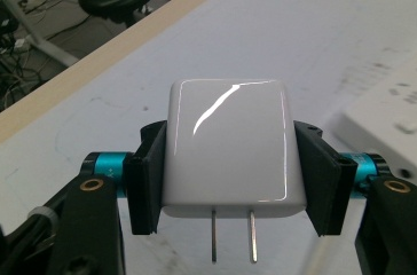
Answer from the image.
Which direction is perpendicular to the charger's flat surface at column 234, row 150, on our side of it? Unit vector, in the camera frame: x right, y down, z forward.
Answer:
[-0.04, -0.44, -0.90]
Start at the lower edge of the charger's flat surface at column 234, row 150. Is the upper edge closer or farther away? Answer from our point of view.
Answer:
farther away
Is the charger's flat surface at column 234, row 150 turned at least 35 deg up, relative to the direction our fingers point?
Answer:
yes
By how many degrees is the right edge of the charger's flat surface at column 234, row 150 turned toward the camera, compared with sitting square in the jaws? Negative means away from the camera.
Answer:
3
